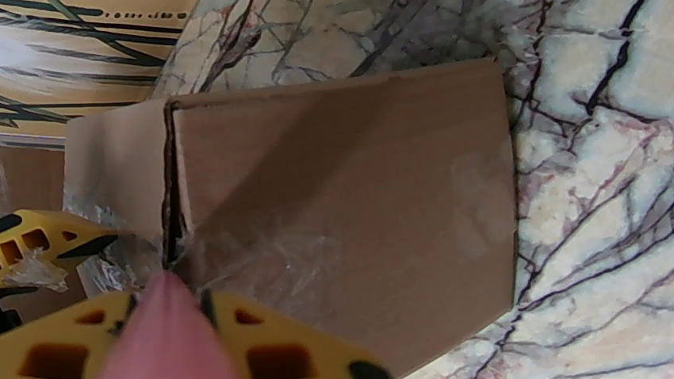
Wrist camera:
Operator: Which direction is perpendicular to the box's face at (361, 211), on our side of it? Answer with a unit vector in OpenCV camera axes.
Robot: [0.61, 0.10, -0.78]
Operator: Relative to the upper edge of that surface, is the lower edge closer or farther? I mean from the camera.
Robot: farther
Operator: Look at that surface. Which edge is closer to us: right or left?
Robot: left
